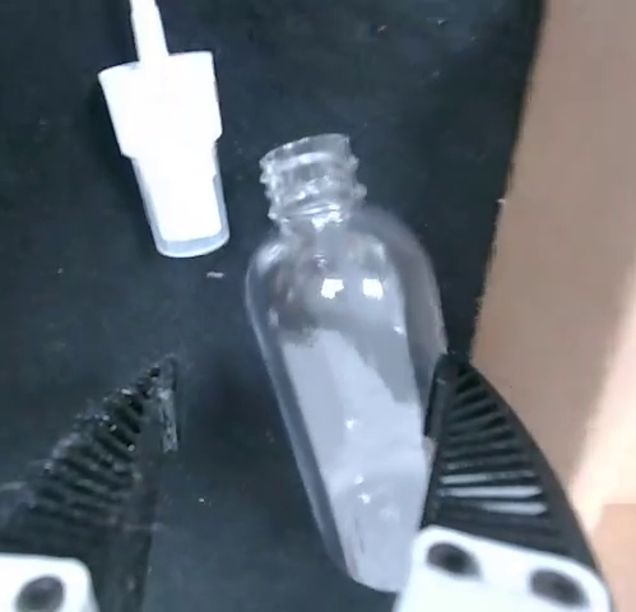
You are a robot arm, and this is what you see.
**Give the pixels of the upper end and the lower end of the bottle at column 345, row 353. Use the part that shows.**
column 312, row 136 and column 383, row 591

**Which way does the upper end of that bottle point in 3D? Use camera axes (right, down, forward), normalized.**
(-0.15, -0.92, -0.36)

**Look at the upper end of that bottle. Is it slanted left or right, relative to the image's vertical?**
left

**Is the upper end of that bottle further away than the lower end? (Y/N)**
N

